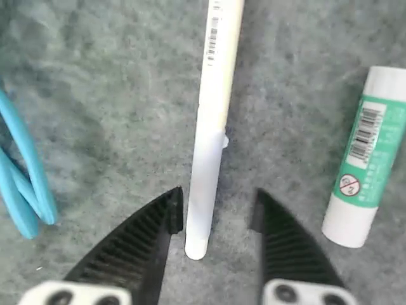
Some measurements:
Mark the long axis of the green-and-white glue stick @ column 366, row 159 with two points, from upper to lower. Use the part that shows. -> column 391, row 66 and column 341, row 245
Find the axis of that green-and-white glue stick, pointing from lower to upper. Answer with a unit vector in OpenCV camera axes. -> (0.10, -0.95, -0.29)
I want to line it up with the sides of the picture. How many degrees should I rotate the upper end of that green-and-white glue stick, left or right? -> turn it 16° left
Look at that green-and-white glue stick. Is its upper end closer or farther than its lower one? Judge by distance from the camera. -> closer
